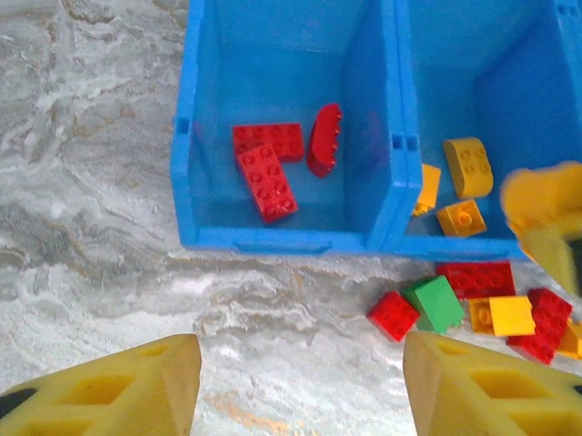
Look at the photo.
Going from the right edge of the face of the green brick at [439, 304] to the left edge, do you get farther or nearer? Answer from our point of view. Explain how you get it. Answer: Normal (right, down, forward): [0.10, -0.25, -0.96]
Result: Nearer
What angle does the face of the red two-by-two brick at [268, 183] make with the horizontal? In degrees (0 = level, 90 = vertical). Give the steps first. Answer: Normal (right, down, forward): [0.23, 0.05, -0.97]
Up: [0.11, -0.24, -0.96]
Result: 18 degrees
